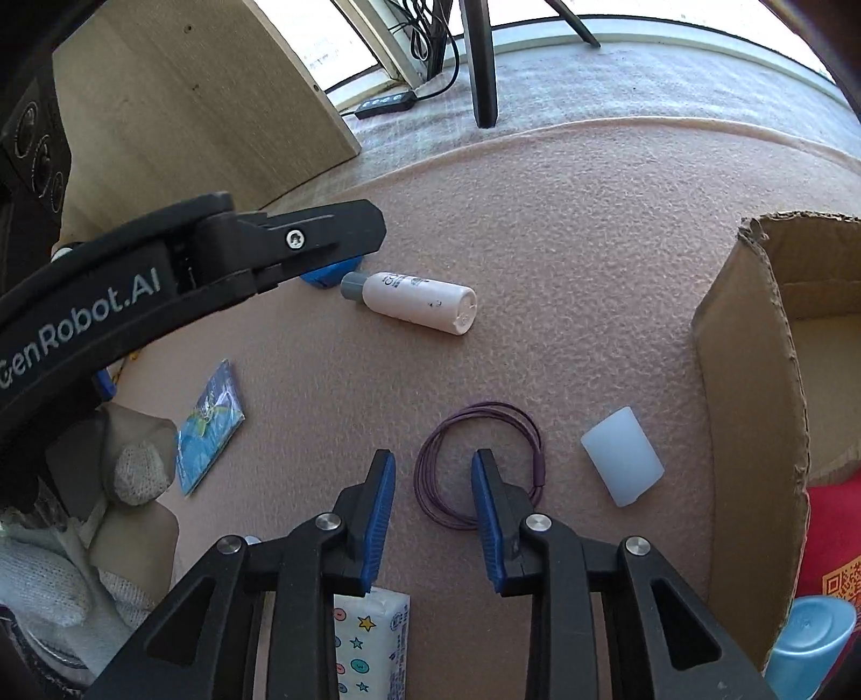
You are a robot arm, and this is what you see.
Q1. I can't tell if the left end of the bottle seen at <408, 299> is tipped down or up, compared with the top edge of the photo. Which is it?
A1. Up

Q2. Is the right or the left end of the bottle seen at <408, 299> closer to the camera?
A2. The right end

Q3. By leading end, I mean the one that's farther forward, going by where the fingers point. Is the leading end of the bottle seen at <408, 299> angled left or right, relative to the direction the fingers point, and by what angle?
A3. Left by 55°

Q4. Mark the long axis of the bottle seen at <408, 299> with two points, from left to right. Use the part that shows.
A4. <341, 283> and <474, 317>

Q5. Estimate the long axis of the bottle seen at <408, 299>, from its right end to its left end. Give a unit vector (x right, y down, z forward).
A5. x=-0.80, y=-0.29, z=0.53

